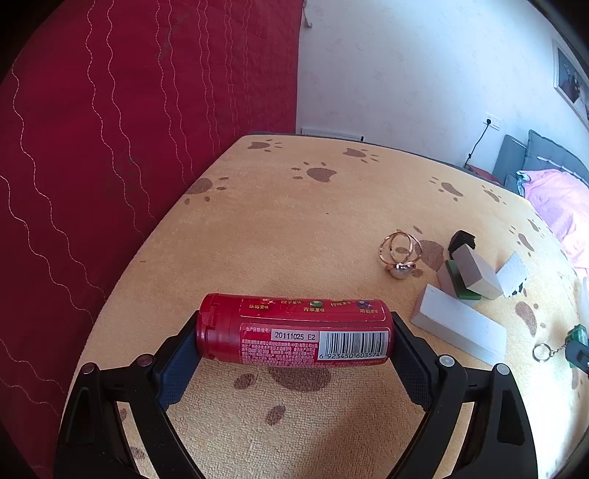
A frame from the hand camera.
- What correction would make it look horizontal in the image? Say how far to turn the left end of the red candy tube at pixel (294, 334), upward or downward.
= turn it 1 deg downward
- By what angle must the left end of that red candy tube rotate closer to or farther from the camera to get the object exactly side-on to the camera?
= turn it 2 deg farther from the camera
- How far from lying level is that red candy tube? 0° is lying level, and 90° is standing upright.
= 0 deg
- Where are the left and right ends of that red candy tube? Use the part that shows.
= (196, 326) and (393, 331)
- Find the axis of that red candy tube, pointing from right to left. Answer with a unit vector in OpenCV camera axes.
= x=-1.00, y=-0.03, z=-0.01
